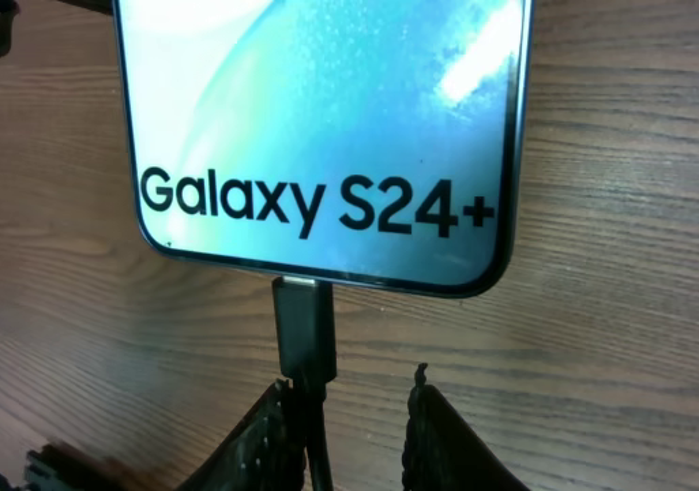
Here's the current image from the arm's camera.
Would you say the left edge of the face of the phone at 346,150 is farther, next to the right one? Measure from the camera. Yep
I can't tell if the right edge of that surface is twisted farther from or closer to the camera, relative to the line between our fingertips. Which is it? Closer to the camera
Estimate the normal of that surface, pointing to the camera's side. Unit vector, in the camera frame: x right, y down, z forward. (-0.35, 0.23, -0.91)
